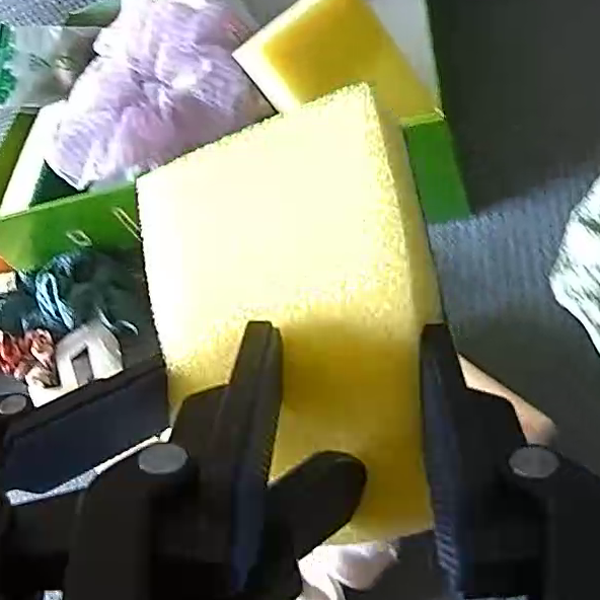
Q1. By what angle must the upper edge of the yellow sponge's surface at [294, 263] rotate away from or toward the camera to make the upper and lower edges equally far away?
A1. turn it 7 degrees toward the camera

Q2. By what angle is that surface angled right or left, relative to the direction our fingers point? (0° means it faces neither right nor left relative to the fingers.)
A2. 25 degrees left

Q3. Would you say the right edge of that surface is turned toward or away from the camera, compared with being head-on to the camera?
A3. toward

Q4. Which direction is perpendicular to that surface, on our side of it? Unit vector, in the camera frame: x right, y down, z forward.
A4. [-0.45, -0.06, -0.89]

